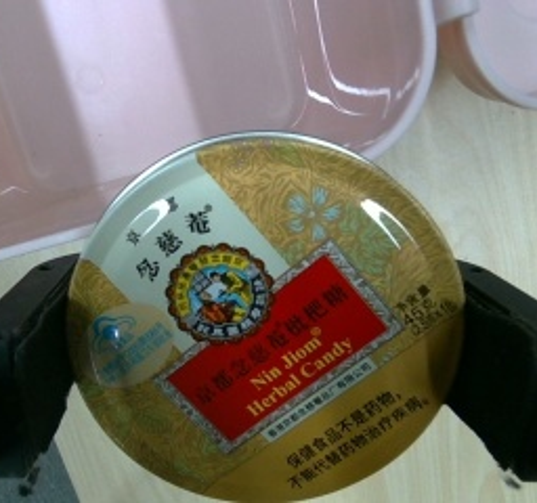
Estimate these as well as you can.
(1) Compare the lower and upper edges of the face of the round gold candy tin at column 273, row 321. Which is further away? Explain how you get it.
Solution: Normal (right, down, forward): (0.10, 0.25, -0.96)
Result: Lower.
